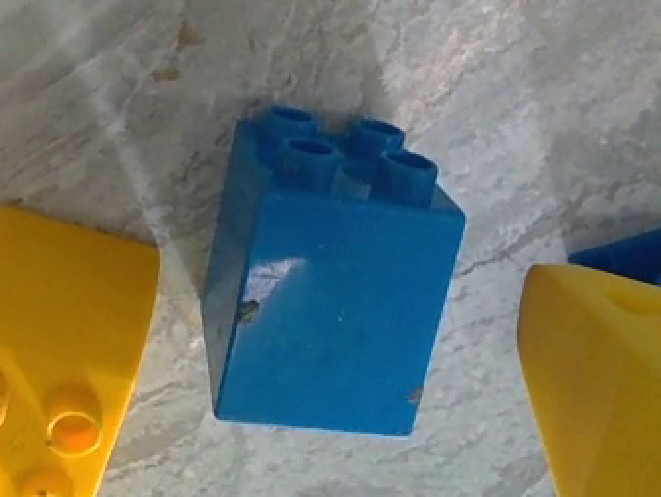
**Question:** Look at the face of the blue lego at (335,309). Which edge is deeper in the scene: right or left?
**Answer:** Right

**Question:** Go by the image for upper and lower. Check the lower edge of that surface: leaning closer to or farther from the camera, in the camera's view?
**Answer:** Farther

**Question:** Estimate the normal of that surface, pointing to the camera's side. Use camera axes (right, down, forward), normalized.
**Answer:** x=0.23, y=0.46, z=-0.86

